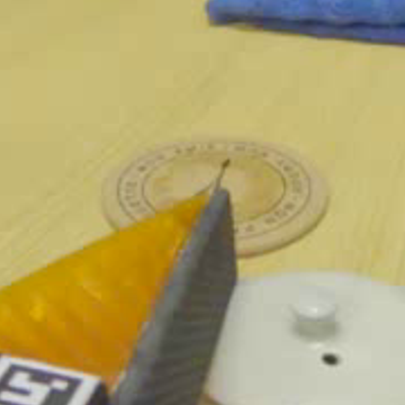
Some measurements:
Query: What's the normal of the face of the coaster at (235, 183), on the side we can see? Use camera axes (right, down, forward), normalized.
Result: (-0.08, -0.80, -0.60)
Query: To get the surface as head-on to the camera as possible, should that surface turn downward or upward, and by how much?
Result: turn it downward by 55 degrees
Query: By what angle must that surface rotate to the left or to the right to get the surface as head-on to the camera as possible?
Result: turn it to the right by 6 degrees
